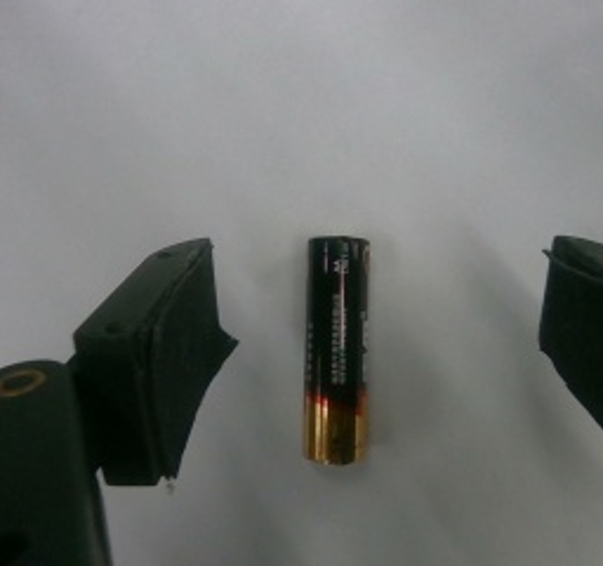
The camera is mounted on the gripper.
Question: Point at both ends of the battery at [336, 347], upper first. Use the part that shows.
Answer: [338, 236] and [333, 463]

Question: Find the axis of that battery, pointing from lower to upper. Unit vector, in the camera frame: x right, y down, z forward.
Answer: [0.02, -1.00, -0.03]

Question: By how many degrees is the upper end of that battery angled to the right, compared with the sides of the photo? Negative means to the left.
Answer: 1

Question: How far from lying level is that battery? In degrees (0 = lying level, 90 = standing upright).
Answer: 3°

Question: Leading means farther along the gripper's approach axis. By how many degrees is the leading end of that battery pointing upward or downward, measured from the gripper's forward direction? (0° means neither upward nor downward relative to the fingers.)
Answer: up by 74°

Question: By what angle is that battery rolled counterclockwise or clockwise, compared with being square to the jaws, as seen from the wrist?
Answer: CW by 1°

